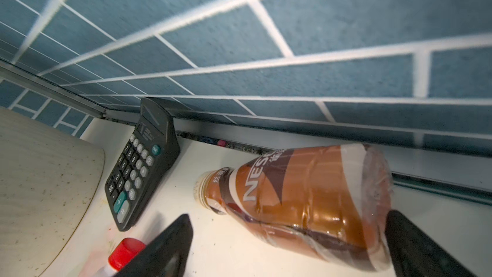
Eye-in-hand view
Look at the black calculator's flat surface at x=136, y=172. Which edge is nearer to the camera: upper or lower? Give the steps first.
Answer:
Normal (right, down, forward): [-0.65, -0.27, -0.71]
Result: the lower edge
